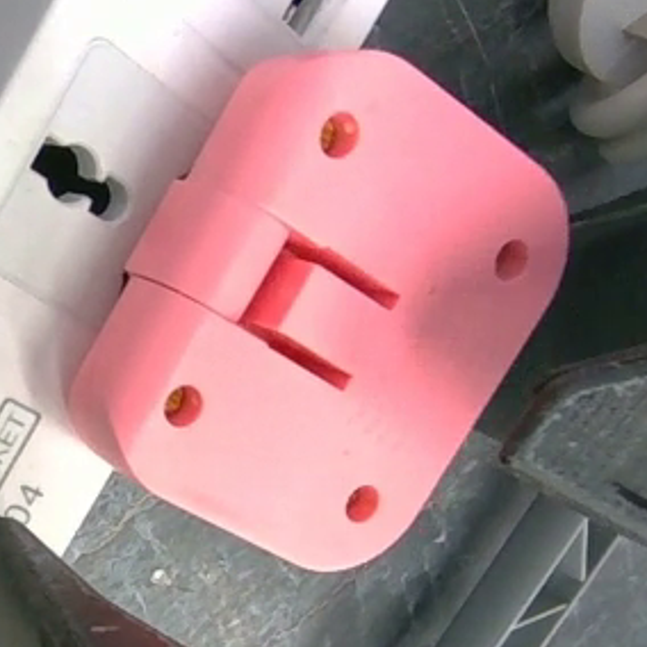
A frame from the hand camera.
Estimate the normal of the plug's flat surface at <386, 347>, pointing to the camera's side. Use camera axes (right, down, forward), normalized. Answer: [0.62, 0.19, -0.76]
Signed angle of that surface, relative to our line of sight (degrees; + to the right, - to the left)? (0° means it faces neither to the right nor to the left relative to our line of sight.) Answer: 42
